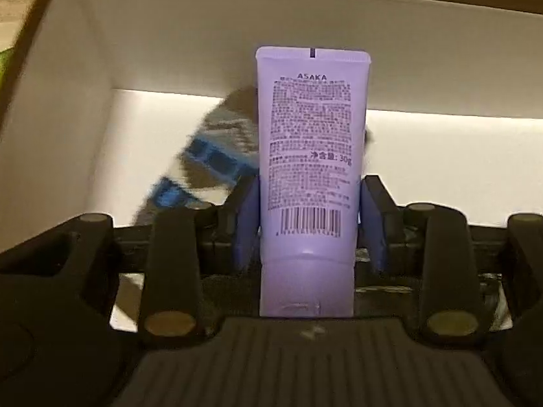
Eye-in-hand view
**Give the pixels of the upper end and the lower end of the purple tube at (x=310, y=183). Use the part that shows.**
(x=314, y=48) and (x=305, y=317)

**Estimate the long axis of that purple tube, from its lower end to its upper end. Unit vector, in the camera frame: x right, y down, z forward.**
x=0.06, y=-0.97, z=0.23

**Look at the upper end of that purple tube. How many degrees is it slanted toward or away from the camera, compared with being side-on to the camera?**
17° away.

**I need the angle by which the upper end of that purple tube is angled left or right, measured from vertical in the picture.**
2° right.

